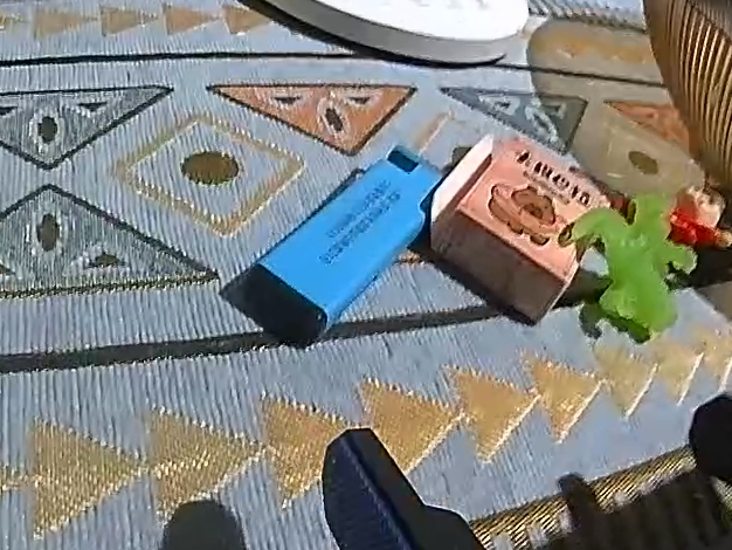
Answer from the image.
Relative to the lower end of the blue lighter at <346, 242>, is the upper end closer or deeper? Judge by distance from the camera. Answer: deeper
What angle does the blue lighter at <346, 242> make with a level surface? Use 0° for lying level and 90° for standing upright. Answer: 1 degree
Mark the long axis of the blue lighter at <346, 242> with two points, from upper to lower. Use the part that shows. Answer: <426, 153> and <264, 328>
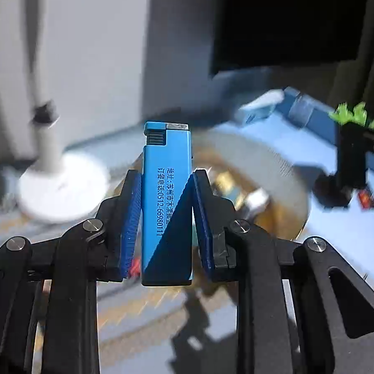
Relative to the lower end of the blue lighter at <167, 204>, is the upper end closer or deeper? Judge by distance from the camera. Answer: deeper
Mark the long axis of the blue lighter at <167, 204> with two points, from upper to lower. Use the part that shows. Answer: <166, 121> and <167, 285>
